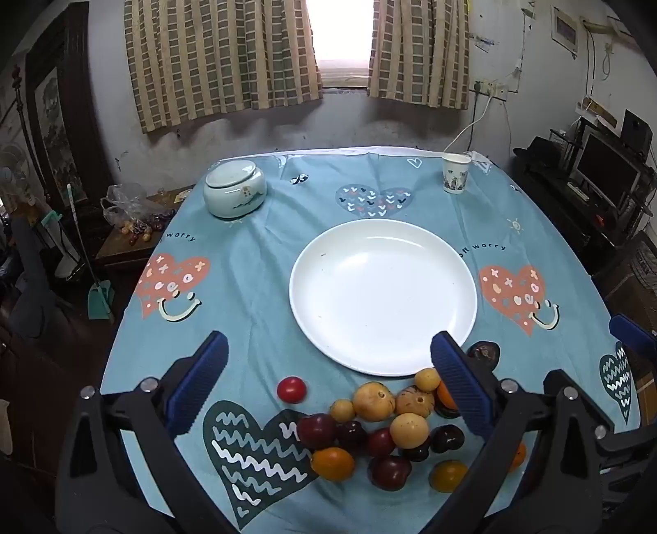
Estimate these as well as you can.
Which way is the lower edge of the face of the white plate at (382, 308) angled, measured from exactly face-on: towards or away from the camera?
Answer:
towards the camera
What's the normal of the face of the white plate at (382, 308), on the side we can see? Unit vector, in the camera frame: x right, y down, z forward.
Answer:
x=-0.03, y=-0.66, z=-0.75
